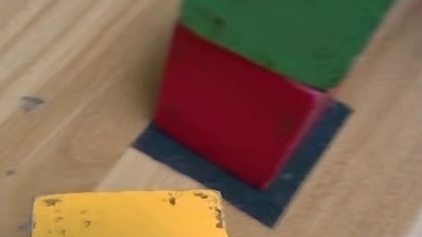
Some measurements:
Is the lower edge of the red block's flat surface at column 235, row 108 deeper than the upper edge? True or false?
True
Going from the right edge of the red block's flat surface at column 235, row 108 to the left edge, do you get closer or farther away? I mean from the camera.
Farther away
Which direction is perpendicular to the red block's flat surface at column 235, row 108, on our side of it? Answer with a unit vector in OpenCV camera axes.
(-0.49, 0.56, -0.67)
